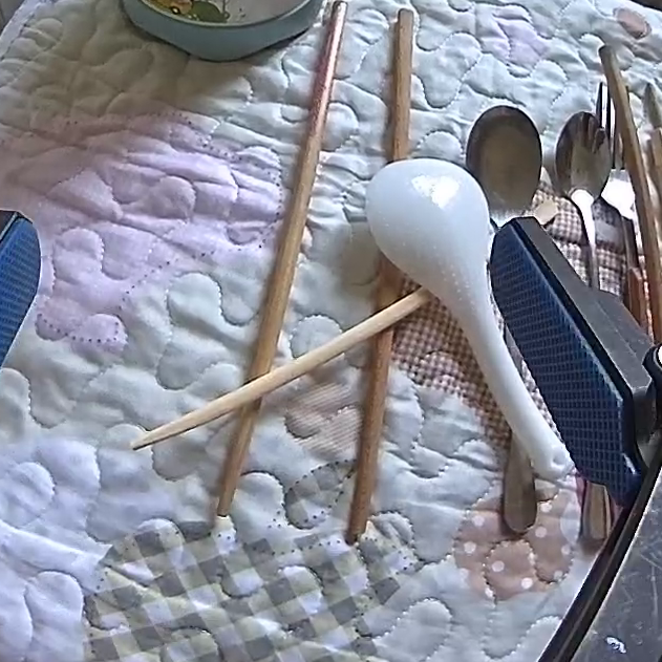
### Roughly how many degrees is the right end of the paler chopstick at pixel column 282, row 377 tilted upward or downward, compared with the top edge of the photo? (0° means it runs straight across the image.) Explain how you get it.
Ends: right column 428, row 293; left column 131, row 448
Result: 27 degrees up

